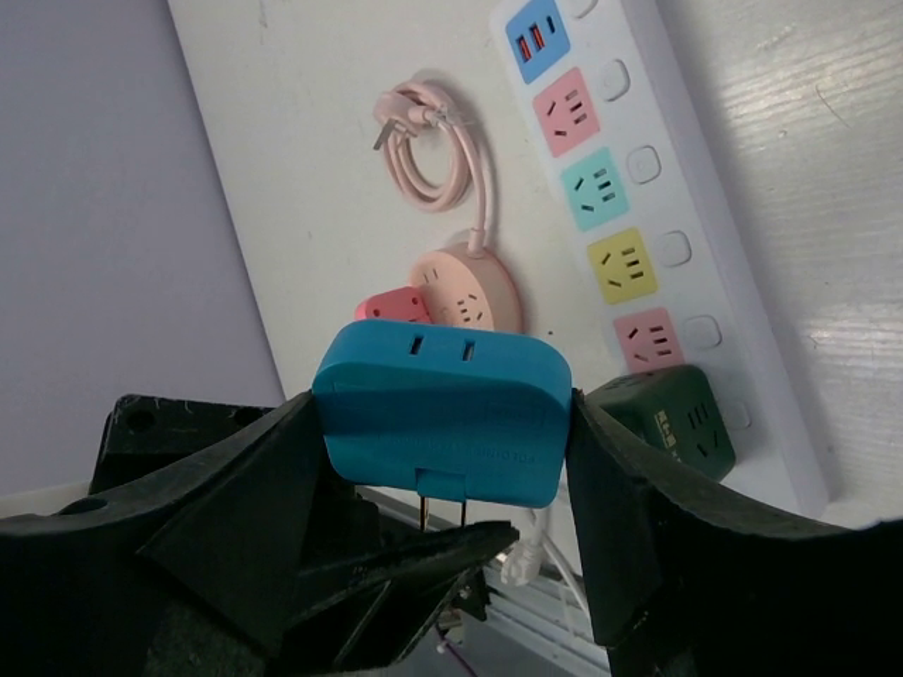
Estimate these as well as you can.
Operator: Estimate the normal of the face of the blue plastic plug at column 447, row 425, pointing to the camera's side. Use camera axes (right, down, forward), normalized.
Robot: x=-0.18, y=0.61, z=-0.77
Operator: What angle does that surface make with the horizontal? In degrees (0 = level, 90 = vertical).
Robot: 40°
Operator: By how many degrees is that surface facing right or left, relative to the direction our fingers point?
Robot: 9° left
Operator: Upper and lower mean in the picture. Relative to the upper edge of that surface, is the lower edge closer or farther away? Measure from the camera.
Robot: Farther away
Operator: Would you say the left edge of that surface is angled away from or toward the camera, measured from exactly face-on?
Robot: Away from the camera
